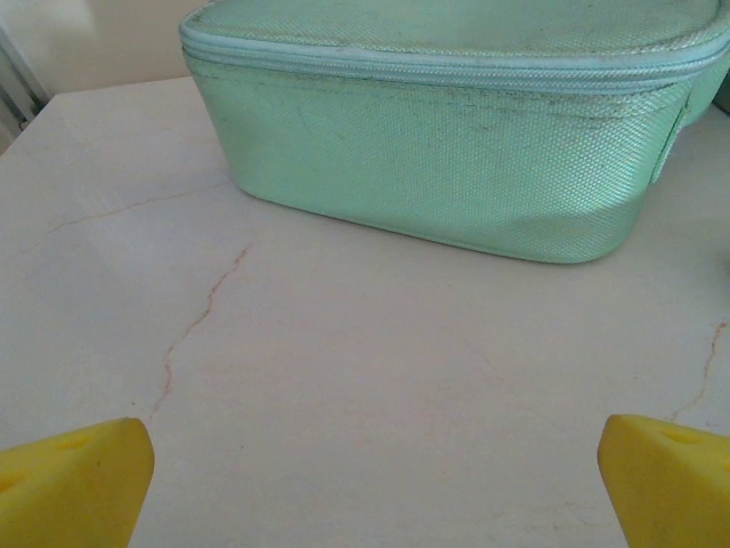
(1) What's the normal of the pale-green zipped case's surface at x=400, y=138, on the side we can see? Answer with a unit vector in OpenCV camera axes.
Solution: [-0.40, 0.69, -0.61]
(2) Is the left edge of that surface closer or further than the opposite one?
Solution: Further
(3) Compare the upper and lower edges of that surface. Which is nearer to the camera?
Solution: Upper
